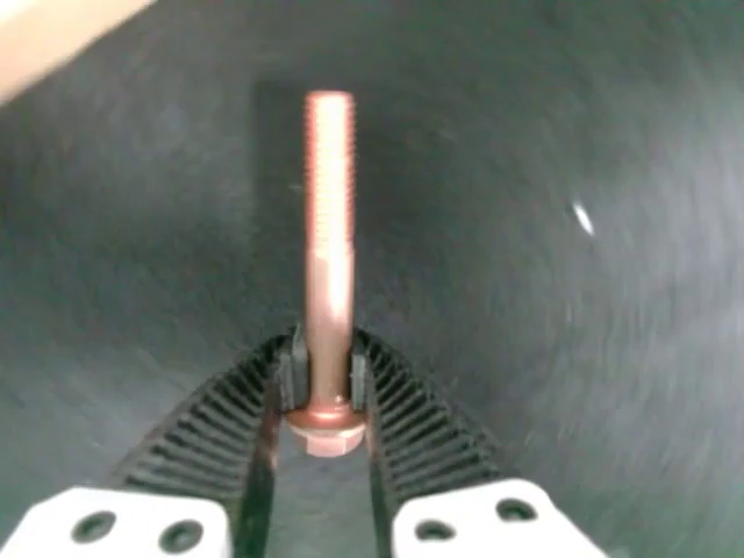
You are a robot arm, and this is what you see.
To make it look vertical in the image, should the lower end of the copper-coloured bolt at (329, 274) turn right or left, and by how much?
0 degrees
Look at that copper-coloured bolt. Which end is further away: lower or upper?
lower
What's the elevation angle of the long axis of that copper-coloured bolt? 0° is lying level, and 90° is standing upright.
13 degrees
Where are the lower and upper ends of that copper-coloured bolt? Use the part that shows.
(330, 456) and (328, 92)
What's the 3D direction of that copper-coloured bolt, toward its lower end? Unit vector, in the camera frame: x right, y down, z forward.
[-0.01, 0.98, 0.19]
